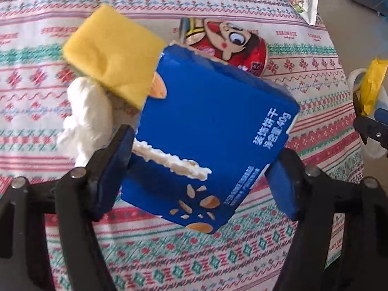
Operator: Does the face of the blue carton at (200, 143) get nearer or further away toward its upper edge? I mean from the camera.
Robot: Nearer
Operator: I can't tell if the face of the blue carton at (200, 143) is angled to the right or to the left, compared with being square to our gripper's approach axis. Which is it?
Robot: To the left
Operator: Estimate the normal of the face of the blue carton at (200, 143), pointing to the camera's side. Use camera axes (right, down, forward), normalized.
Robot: [-0.13, 0.51, -0.85]
